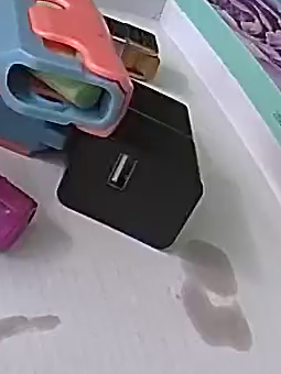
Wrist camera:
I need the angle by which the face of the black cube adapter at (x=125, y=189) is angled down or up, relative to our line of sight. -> Down by 33°.
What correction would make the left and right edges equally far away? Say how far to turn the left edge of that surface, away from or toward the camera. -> Turn it toward the camera by 3°.
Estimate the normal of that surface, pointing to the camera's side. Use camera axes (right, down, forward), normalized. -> x=-0.03, y=0.53, z=-0.84
